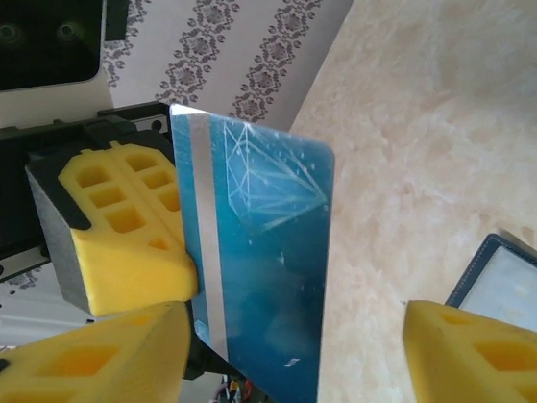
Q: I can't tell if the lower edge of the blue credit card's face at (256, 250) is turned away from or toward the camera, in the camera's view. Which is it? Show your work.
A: Normal (right, down, forward): (-0.67, 0.34, -0.66)
Result: Away.
